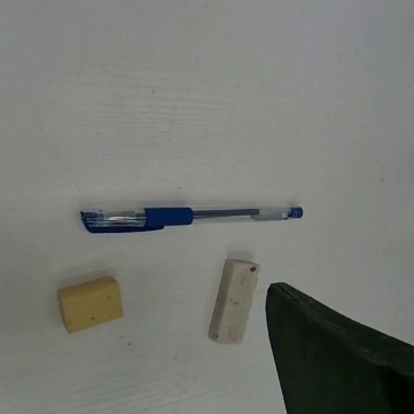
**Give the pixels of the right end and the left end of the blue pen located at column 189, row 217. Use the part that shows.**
column 303, row 210 and column 81, row 223

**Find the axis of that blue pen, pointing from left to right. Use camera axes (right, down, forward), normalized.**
(0.82, -0.04, 0.58)

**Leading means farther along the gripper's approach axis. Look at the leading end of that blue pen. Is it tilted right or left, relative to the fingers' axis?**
right

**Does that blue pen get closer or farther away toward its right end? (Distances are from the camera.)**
farther away

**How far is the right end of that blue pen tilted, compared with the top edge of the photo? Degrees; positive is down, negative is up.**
-3

